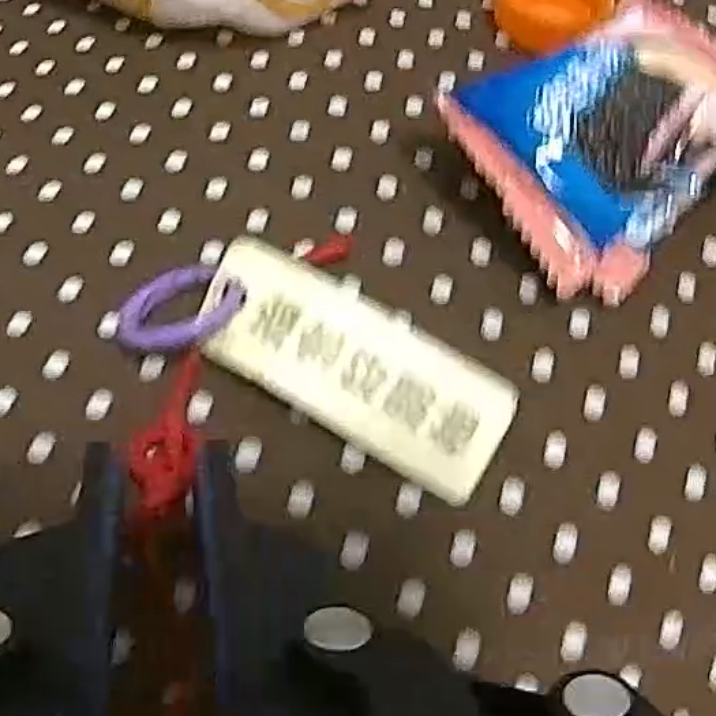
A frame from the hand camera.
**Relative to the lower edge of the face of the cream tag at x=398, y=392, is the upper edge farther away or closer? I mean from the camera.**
Farther away.

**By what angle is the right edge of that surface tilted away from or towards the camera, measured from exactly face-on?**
10° away.

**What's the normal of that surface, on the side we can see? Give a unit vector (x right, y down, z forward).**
(0.13, -0.20, -0.97)

